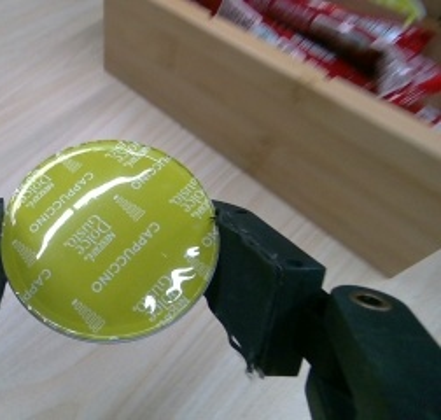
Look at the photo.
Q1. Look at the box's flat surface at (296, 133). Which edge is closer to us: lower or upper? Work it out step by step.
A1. Normal (right, down, forward): x=-0.64, y=0.54, z=-0.55
Result: the upper edge

